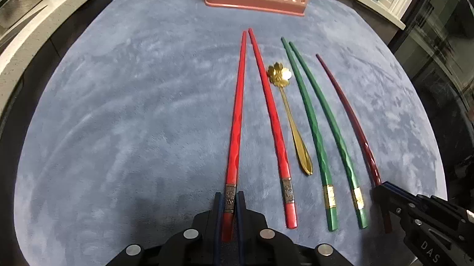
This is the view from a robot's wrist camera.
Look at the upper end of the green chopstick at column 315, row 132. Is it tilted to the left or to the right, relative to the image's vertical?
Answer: Left.
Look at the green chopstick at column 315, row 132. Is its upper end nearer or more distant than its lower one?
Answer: More distant.
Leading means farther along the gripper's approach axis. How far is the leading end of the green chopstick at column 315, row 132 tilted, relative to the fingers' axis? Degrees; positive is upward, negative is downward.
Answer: 52
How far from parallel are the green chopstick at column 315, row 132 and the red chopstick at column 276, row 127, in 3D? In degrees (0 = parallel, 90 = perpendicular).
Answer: 2 deg.
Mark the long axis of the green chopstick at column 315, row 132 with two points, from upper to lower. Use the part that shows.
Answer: column 281, row 37 and column 333, row 230
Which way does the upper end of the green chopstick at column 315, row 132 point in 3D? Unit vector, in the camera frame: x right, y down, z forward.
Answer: (-0.07, -0.88, 0.46)
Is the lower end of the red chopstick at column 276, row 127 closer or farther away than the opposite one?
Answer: Closer.
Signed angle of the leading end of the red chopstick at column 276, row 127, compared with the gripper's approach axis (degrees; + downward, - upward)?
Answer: -53
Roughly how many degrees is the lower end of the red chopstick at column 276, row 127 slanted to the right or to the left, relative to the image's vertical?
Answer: 12 deg right.
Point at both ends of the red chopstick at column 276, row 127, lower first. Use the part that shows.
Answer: column 292, row 228 and column 249, row 28
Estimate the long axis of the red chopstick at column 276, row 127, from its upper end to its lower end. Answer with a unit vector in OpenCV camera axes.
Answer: (0.10, 0.89, -0.45)
